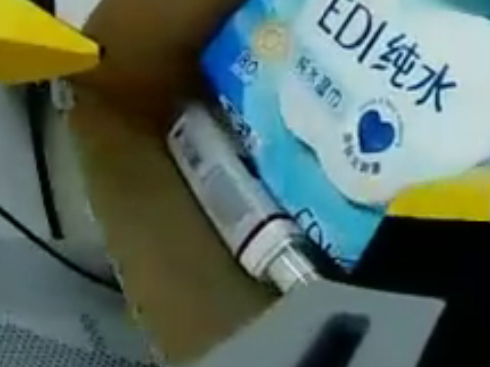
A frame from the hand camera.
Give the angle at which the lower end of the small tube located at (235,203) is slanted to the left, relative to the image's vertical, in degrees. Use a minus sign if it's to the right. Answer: -35
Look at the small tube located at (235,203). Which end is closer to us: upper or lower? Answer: the lower end
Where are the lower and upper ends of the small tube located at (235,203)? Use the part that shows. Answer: (302,288) and (177,111)
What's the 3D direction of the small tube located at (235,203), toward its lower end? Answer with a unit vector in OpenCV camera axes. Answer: [0.48, 0.66, -0.58]
